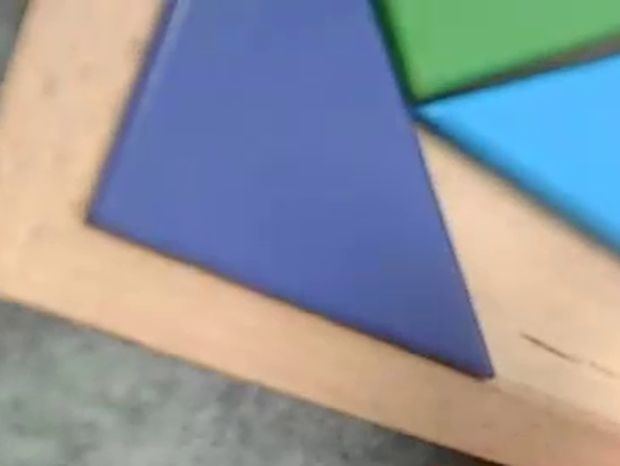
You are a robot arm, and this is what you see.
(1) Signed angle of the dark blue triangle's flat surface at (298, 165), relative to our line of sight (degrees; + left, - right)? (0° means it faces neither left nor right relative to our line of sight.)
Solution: -6
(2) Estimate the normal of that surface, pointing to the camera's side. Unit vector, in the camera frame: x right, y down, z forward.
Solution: [0.11, 0.13, -0.99]
